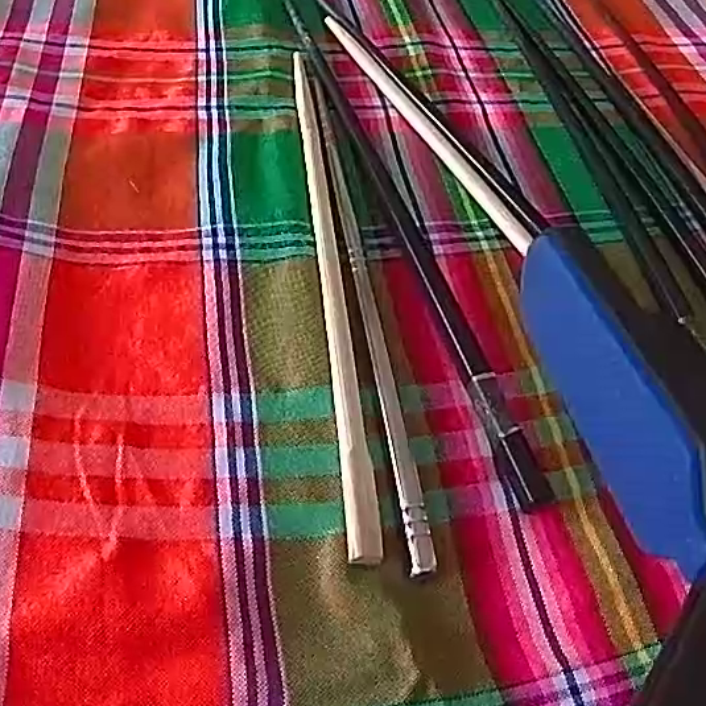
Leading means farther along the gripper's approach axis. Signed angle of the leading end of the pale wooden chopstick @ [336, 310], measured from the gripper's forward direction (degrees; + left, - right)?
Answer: 0
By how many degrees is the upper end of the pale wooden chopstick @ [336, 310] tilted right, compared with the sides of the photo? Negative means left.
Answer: -7
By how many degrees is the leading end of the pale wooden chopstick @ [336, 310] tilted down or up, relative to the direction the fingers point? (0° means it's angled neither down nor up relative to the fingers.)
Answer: Up by 15 degrees.
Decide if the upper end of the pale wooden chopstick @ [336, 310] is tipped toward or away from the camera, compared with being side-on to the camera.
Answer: Away.
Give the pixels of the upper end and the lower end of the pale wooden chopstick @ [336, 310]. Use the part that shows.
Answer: [300, 53] and [366, 565]
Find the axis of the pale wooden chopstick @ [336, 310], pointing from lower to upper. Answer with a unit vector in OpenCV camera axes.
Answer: (-0.12, -0.81, 0.57)
